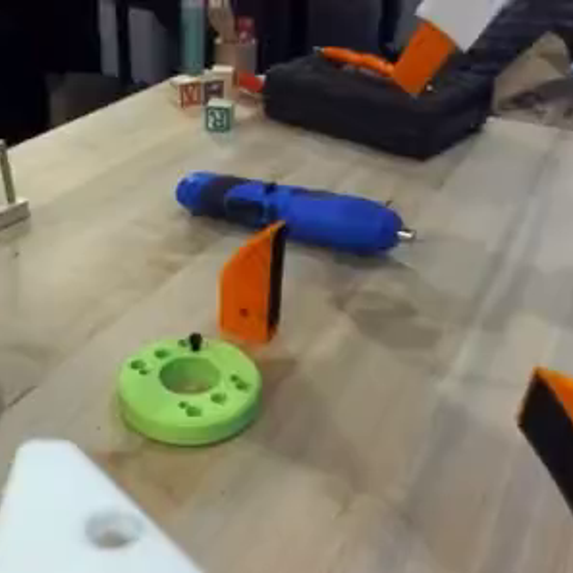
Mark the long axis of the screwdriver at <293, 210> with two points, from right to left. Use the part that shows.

<411, 239> and <177, 183>

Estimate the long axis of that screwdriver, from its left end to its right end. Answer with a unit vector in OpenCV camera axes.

x=0.89, y=0.27, z=-0.37

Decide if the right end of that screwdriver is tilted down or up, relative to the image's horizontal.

Down

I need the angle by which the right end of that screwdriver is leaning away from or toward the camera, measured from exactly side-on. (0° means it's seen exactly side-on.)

Toward the camera by 24°

